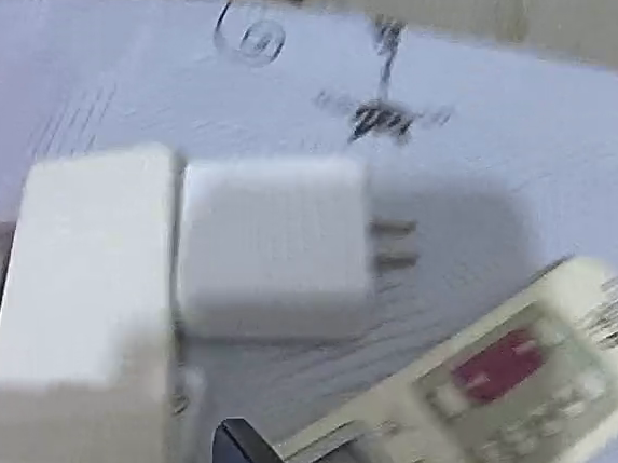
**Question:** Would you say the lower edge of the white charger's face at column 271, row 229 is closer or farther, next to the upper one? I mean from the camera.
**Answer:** Closer

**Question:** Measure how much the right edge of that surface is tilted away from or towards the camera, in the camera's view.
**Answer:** Towards by 2°

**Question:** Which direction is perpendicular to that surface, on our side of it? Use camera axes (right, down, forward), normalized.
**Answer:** (0.01, -0.58, -0.81)

